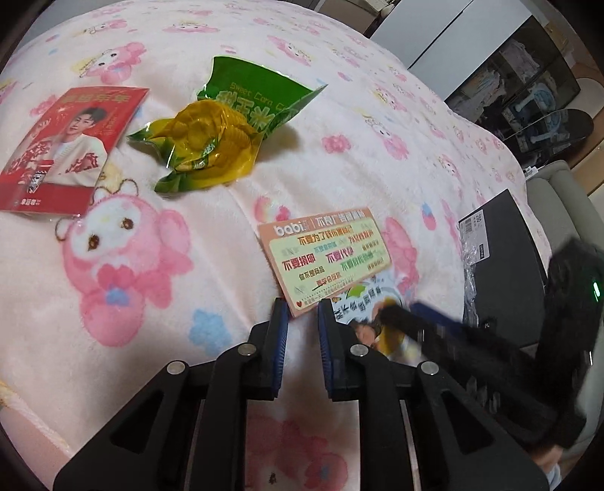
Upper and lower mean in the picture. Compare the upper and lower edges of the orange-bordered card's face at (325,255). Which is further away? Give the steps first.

Normal (right, down, forward): x=0.44, y=-0.41, z=-0.80
Result: Upper

